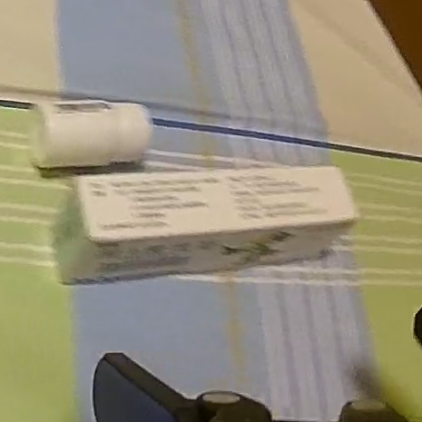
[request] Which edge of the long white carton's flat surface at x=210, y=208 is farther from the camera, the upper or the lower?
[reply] The upper edge.
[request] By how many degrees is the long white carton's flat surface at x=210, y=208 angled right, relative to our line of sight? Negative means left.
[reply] 29
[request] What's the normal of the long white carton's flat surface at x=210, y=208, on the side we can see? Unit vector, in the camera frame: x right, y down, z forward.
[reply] (0.44, -0.43, -0.79)
